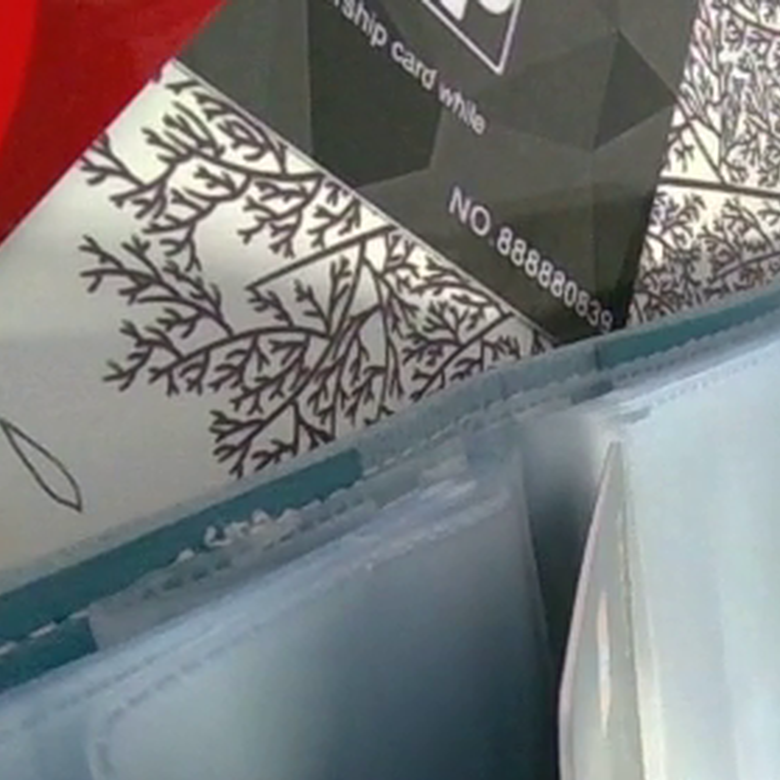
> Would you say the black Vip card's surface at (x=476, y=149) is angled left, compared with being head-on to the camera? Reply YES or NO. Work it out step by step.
Normal (right, down, forward): x=0.69, y=-0.04, z=-0.72
Result: NO
